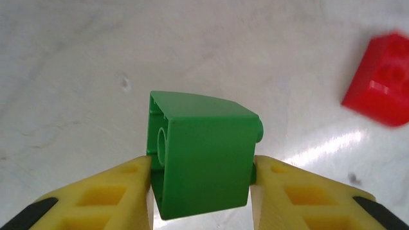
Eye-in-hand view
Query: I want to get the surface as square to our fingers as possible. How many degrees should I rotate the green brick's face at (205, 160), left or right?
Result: Turn it left by 18°.
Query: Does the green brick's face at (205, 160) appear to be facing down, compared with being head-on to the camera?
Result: Yep.
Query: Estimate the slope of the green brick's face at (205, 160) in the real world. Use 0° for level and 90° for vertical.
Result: 19°.
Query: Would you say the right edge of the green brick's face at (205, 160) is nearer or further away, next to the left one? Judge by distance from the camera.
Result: Further away.
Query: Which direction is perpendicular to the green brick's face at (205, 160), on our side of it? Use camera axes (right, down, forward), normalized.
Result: (0.29, 0.21, -0.93)
